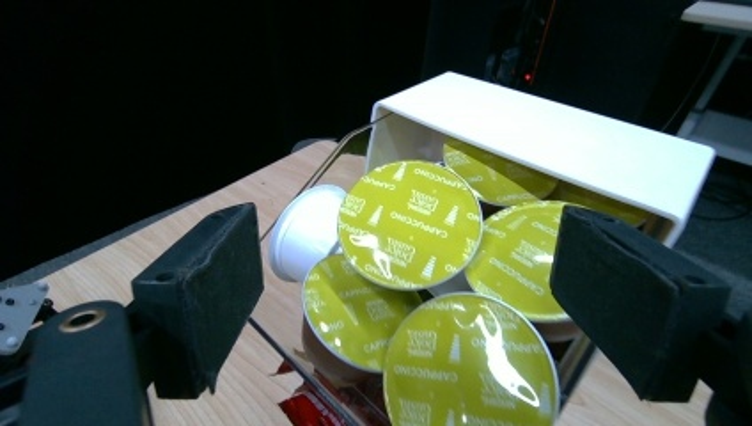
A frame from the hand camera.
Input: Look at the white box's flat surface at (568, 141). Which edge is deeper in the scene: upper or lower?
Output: Upper.
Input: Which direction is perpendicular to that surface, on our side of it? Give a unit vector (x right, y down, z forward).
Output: (0.01, -0.77, -0.64)
